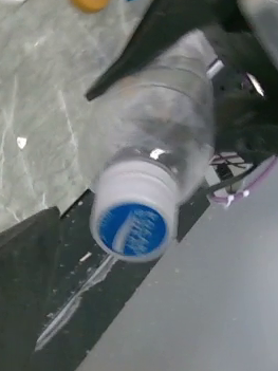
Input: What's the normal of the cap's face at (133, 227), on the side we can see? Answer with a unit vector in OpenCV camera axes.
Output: (-0.02, 0.49, -0.87)
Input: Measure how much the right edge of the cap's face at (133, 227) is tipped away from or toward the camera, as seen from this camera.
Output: 2° toward
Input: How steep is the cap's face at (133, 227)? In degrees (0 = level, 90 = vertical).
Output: 45°
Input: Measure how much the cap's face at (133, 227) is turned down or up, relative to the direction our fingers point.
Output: 23° up
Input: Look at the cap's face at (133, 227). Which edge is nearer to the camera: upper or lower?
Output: upper
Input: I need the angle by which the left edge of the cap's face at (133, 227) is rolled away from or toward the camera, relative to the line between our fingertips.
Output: 6° toward
